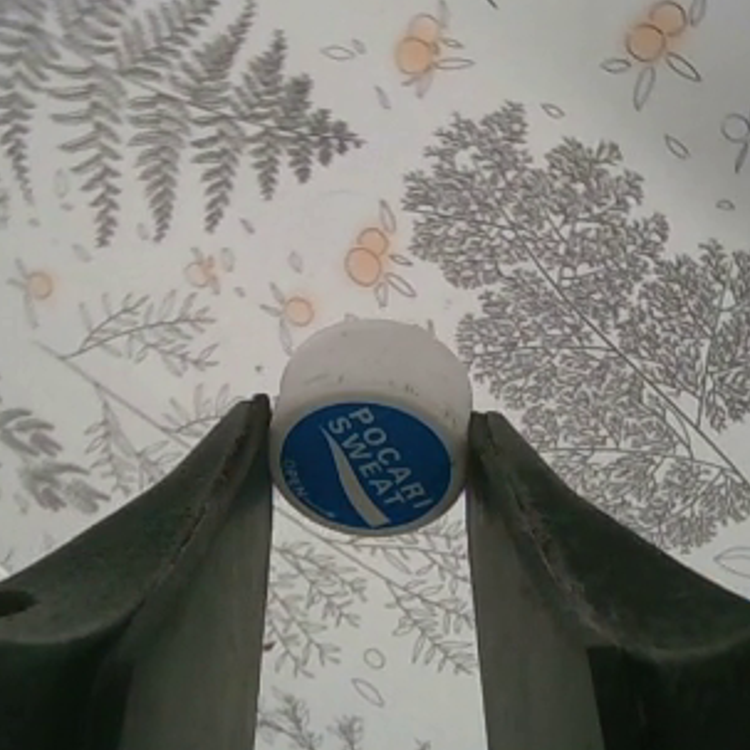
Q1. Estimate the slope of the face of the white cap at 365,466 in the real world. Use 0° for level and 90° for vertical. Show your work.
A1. Normal (right, down, forward): x=-0.05, y=0.56, z=-0.83
Up: x=-0.30, y=0.19, z=-0.93
Result: 27°

